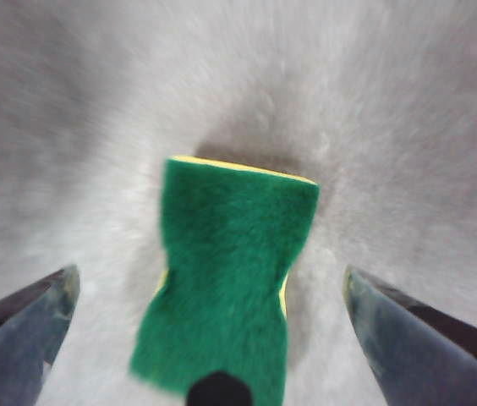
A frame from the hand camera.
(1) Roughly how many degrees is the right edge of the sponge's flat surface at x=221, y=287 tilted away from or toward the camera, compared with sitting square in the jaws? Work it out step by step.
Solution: Normal (right, down, forward): [-0.10, 0.01, -0.99]
Line between the fingertips: [1.00, 0.01, 0.07]
Result: toward by 10°
